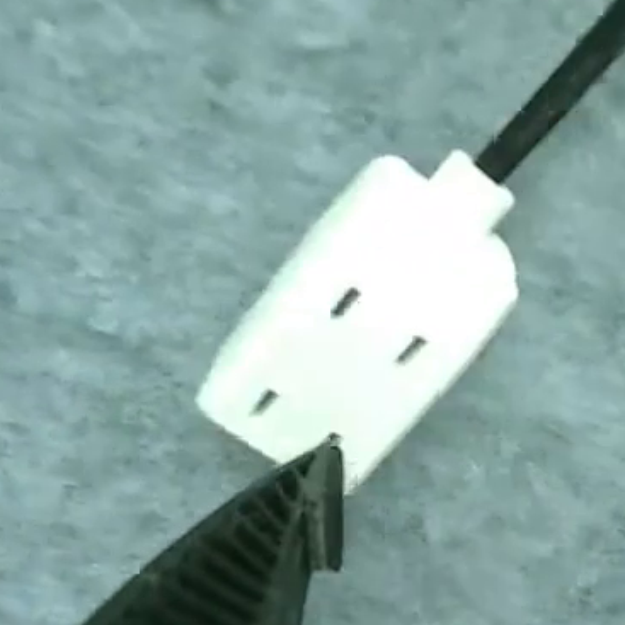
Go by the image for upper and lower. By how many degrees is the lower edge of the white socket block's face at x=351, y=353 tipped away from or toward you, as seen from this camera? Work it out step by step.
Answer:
Normal (right, down, forward): [-0.13, 0.37, -0.92]
Result: 25° away from me
